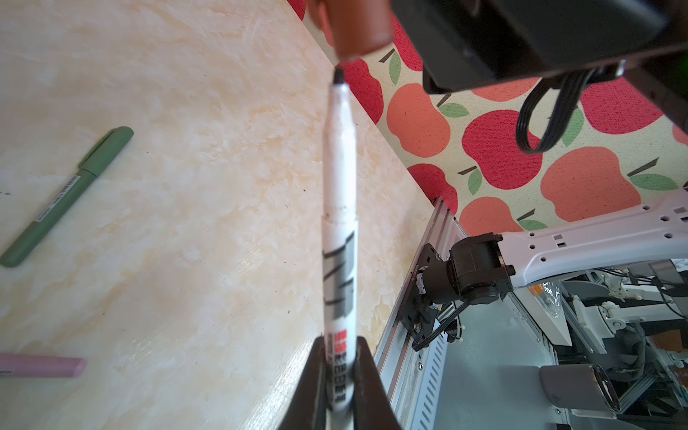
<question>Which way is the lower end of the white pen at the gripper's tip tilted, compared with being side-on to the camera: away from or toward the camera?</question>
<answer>Away.</answer>
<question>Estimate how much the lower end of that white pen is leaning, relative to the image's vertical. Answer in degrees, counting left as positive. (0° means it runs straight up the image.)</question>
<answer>-1</answer>
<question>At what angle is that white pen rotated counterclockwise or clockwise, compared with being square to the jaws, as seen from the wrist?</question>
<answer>1 deg counterclockwise.</answer>
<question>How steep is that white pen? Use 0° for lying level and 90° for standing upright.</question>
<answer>37 deg.</answer>
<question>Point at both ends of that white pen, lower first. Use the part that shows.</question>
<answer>(x=341, y=428) and (x=337, y=67)</answer>
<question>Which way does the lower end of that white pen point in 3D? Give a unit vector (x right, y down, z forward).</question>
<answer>x=0.01, y=0.95, z=0.30</answer>
